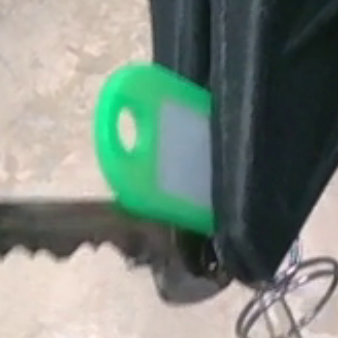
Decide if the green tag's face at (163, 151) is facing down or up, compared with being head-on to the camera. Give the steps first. Normal (right, down, forward): [0.79, -0.09, -0.61]
Result: up
